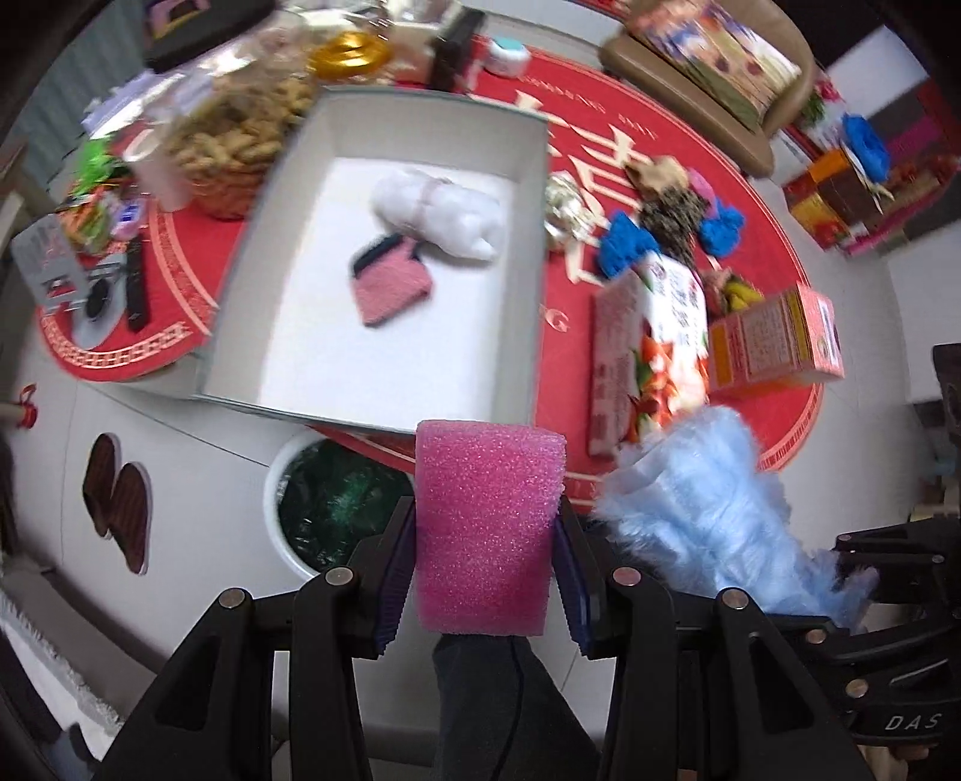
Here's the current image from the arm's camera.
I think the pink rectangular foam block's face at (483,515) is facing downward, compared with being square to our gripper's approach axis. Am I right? no
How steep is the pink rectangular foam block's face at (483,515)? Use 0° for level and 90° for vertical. 14°
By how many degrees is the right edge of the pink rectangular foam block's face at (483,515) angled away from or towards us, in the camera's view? away by 1°
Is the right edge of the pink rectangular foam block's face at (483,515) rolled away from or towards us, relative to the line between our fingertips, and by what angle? 0°
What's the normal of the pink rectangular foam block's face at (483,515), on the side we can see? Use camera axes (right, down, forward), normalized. x=0.00, y=-0.01, z=-1.00
